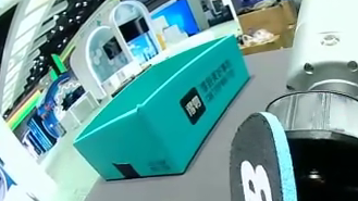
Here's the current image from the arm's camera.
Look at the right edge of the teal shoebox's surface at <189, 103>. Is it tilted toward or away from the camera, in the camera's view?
away from the camera

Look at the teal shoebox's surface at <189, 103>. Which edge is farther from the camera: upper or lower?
the upper edge

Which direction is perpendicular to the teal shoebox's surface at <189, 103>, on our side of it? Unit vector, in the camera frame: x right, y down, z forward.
(0.71, -0.19, -0.68)

